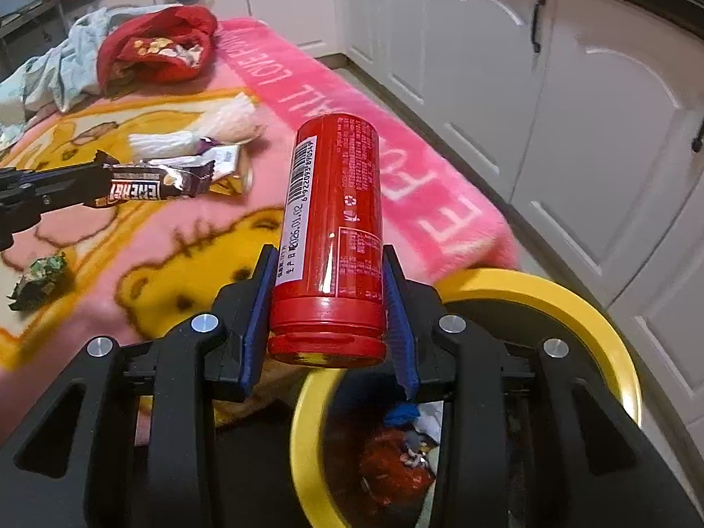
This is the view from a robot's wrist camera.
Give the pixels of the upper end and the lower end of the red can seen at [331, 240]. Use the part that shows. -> [340, 113] and [321, 367]
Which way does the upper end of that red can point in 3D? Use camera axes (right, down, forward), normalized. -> x=0.04, y=-0.91, z=0.41
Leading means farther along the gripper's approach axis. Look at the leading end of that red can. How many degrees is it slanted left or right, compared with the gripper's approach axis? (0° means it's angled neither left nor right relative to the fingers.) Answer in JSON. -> {"direction": "right", "degrees": 5}
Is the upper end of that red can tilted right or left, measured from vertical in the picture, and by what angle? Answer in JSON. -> {"direction": "right", "degrees": 4}
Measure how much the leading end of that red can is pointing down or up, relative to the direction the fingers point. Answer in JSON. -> {"direction": "up", "degrees": 36}
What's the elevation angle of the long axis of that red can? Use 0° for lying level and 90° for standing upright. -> 11 degrees
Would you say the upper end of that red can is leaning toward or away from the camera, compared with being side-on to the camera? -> Away
